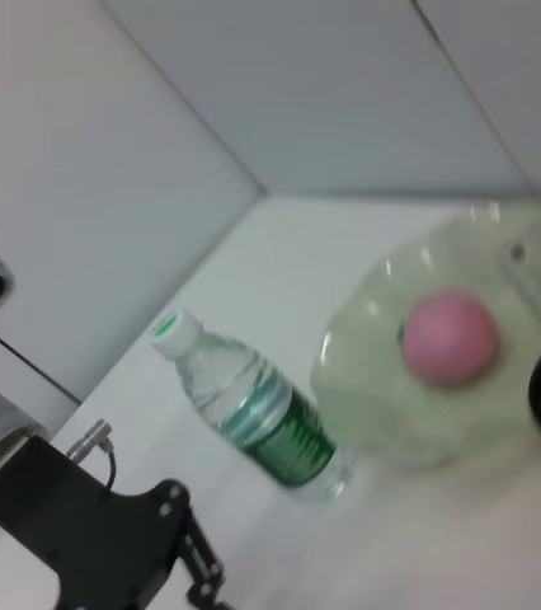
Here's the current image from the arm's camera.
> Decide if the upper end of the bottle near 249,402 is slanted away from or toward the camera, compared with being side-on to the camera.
toward
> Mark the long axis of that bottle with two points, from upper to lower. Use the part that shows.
164,314 and 337,496
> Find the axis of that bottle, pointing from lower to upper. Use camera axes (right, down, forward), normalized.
(-0.63, -0.71, -0.31)
